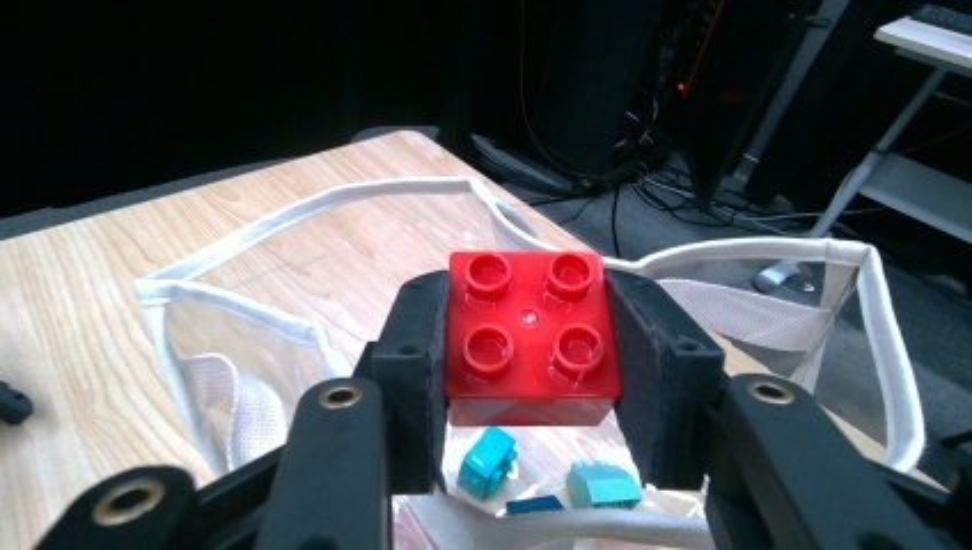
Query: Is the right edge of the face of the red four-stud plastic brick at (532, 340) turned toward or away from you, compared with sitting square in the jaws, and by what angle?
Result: 0°
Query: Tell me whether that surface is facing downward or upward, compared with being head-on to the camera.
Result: upward
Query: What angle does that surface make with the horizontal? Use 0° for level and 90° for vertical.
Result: 16°
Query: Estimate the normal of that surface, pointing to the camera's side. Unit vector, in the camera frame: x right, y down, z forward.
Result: [0.00, -0.55, -0.84]
